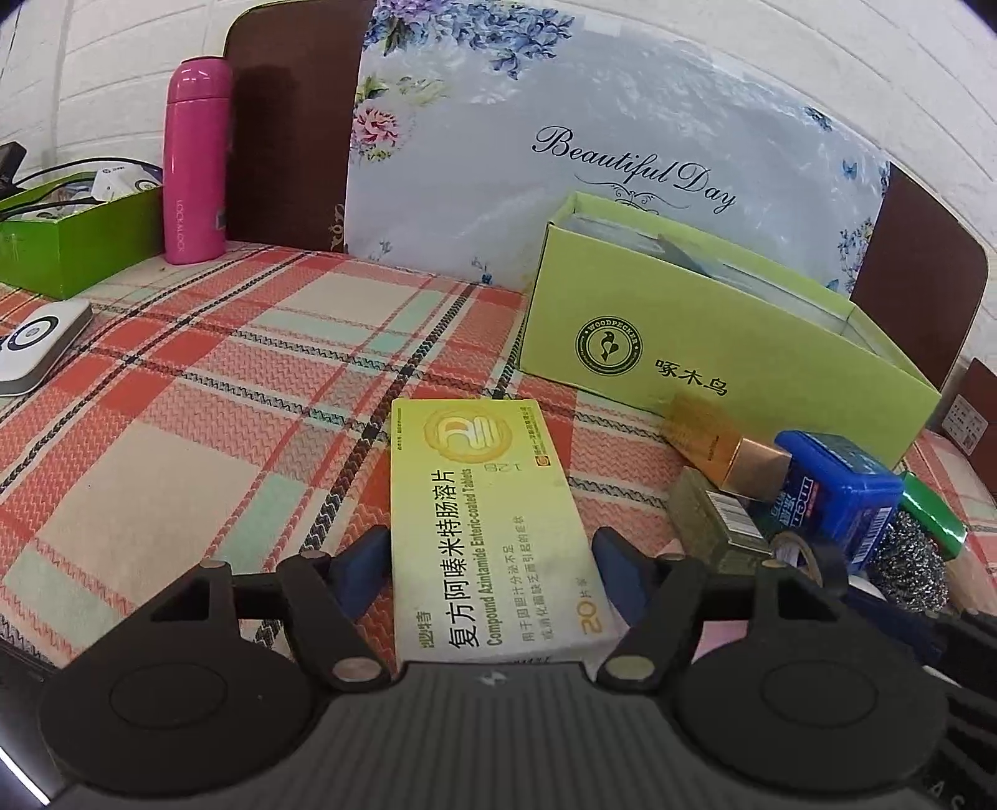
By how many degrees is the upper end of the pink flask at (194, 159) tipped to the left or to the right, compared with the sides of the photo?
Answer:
1 degree right
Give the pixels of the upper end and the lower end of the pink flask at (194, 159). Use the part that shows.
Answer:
(201, 57) and (198, 262)
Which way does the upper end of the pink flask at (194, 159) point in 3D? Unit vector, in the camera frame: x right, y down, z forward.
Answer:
x=0.14, y=-0.84, z=-0.53
